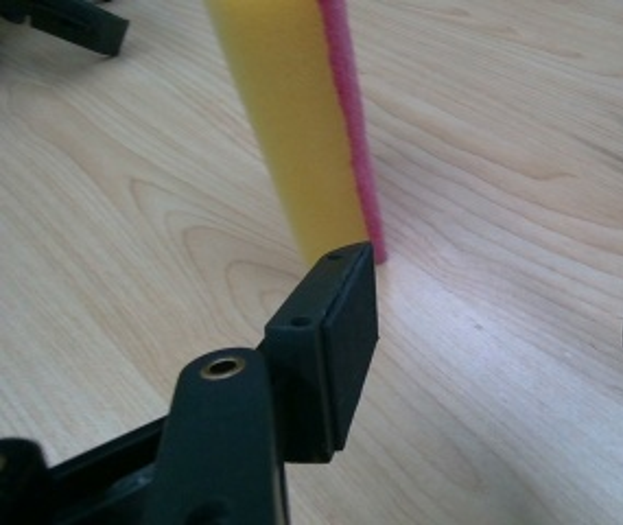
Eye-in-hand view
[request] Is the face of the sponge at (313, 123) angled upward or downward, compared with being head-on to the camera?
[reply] down
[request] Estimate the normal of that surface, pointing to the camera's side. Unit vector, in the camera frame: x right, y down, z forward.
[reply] [0.04, 0.77, -0.64]
